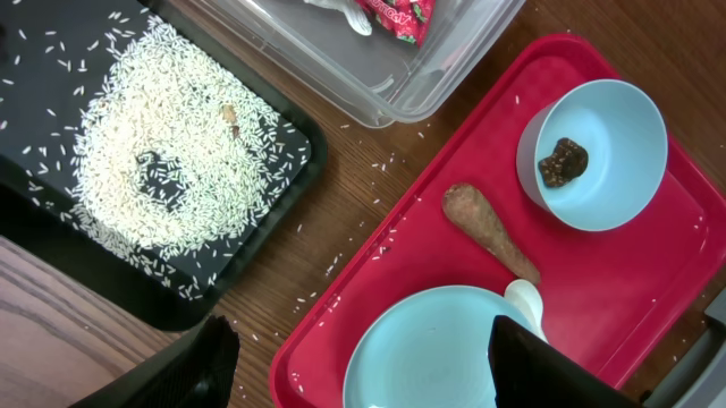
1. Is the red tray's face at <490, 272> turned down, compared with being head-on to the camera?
yes
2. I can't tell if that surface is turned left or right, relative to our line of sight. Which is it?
right
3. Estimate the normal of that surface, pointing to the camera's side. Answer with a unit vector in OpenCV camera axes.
x=0.16, y=0.13, z=-0.98
